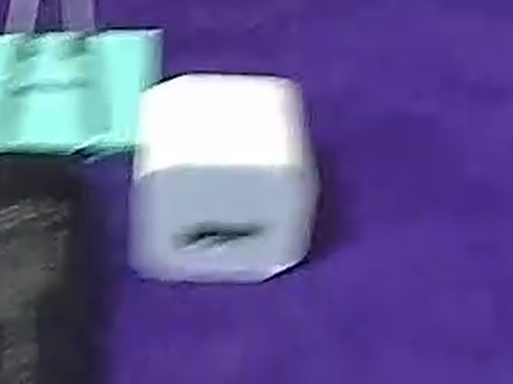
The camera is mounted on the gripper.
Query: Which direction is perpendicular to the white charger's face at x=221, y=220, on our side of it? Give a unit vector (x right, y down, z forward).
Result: x=0.07, y=0.56, z=-0.83
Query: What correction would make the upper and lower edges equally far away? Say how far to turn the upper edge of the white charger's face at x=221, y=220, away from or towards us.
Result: Turn it 35° away from us
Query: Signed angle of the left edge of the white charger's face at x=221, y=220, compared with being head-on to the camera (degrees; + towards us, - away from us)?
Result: 3
